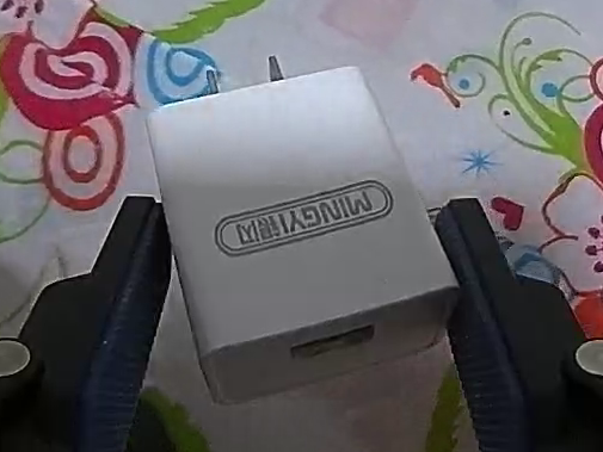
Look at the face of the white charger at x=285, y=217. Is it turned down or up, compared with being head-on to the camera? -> up
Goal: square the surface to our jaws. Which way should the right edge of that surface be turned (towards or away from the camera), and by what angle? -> turn it 3 degrees away from the camera
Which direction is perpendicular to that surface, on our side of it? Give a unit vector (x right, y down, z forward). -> (-0.05, -0.43, -0.90)
